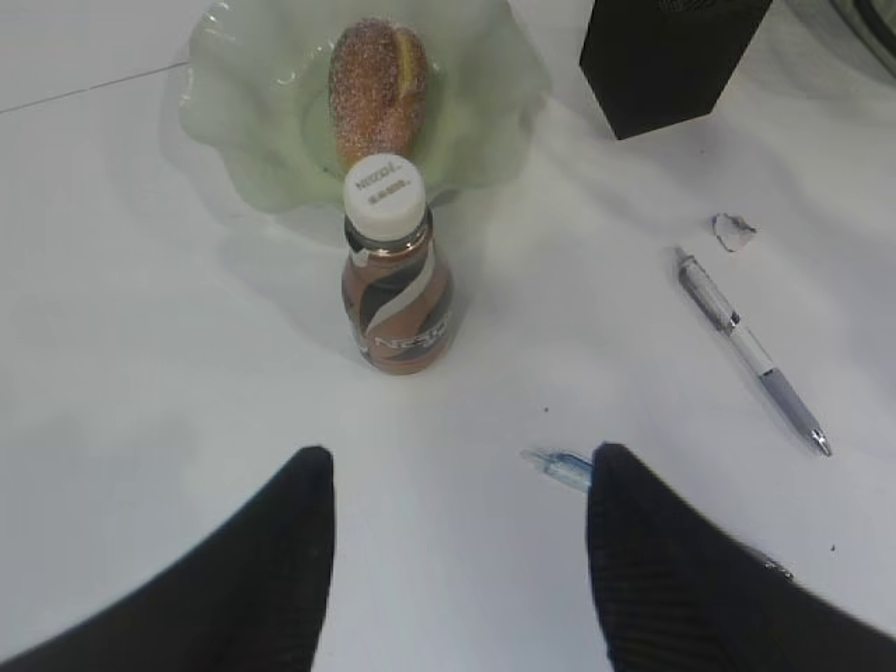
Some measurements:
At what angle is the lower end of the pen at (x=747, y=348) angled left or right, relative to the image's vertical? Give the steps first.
Ends: lower (x=829, y=455); upper (x=673, y=250)
Result: right by 37 degrees
